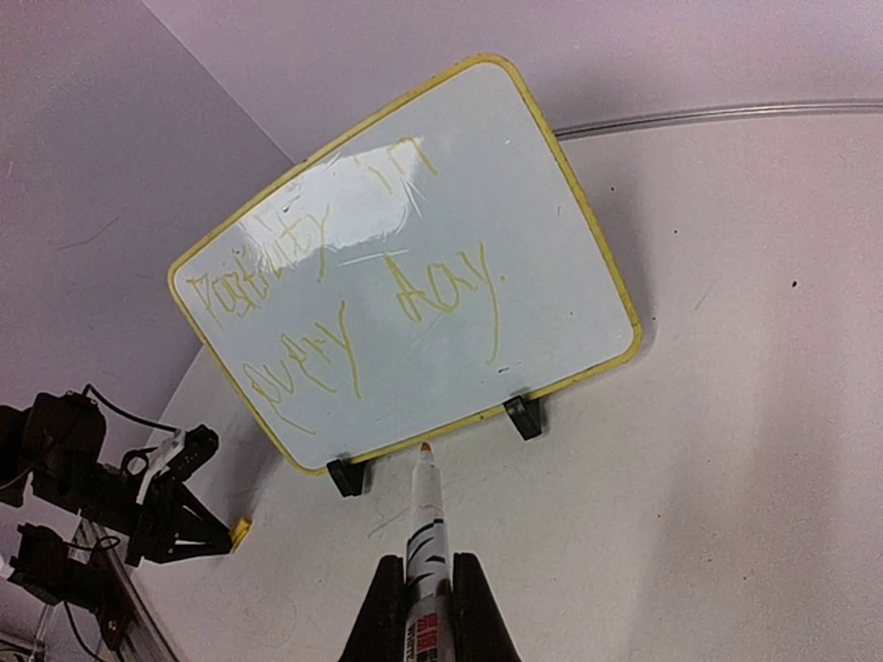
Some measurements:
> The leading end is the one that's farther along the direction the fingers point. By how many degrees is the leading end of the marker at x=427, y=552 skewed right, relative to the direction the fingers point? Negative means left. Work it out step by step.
Ends: upper x=427, y=443; lower x=428, y=661
Axis, lower to upper (right, down, forward): [-0.03, -0.20, 0.98]
Fingers: [-0.02, -0.44, 0.90]
Result: -1
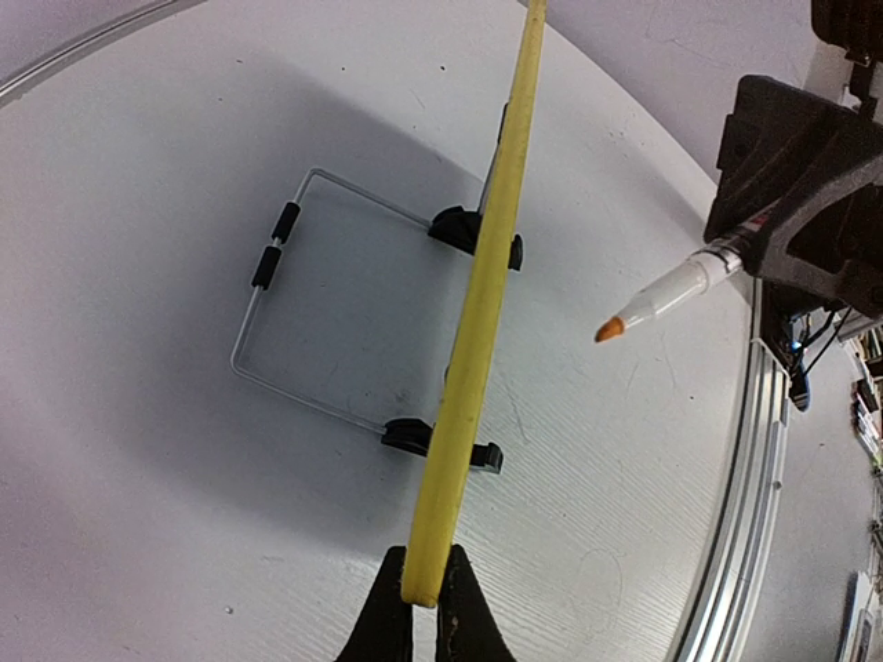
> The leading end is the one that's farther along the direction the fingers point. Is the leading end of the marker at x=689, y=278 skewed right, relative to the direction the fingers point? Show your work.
Ends: right x=779, y=210; left x=596, y=342
Axis, left to right (right, down, forward): [0.85, -0.46, 0.23]
Fingers: [-0.02, -0.45, 0.90]
Result: yes
